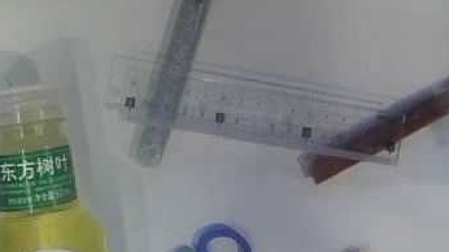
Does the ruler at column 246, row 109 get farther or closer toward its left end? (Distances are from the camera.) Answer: Closer
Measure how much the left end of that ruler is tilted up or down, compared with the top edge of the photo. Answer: Up by 10°
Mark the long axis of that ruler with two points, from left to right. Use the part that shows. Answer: column 108, row 85 and column 403, row 135
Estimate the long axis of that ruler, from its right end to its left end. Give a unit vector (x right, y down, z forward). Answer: (-0.92, -0.16, -0.35)
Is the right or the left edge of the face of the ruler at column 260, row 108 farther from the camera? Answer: Right
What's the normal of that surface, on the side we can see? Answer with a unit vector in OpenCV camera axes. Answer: (0.34, -0.02, -0.94)
